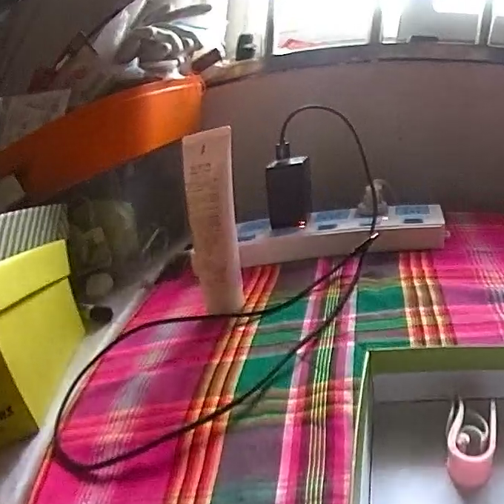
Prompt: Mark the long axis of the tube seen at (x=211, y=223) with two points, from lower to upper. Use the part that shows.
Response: (x=228, y=315) and (x=204, y=131)

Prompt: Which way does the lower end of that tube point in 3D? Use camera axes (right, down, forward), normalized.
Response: [0.19, 0.95, 0.24]

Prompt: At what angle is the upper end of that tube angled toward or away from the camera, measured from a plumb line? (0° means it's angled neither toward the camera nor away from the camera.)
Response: 5° away

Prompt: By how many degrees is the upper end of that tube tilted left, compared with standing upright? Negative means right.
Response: -1

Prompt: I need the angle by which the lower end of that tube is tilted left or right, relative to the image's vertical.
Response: 7° right

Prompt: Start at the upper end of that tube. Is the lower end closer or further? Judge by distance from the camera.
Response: Further

